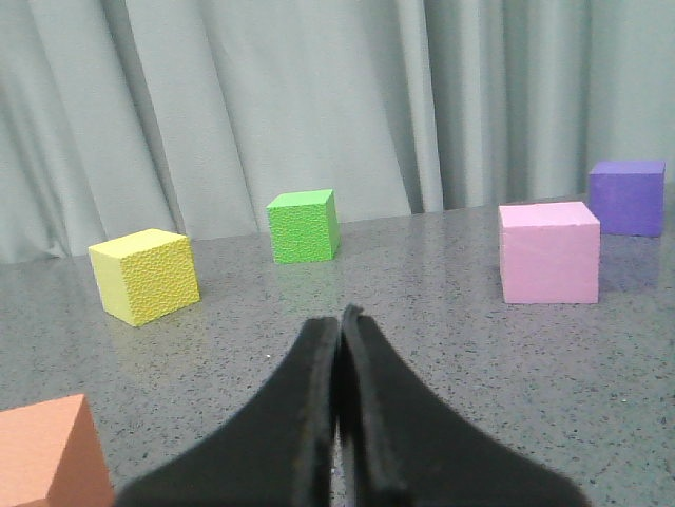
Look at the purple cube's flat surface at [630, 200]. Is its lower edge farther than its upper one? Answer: Yes
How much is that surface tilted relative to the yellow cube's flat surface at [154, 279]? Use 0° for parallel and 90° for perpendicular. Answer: 80 deg
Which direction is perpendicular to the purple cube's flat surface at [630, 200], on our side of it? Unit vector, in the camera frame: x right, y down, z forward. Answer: x=-0.55, y=0.32, z=-0.77
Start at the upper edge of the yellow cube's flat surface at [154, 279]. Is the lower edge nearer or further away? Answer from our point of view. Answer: Further away
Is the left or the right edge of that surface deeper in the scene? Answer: Right
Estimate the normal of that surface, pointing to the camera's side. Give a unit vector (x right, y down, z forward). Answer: x=0.71, y=0.15, z=-0.69
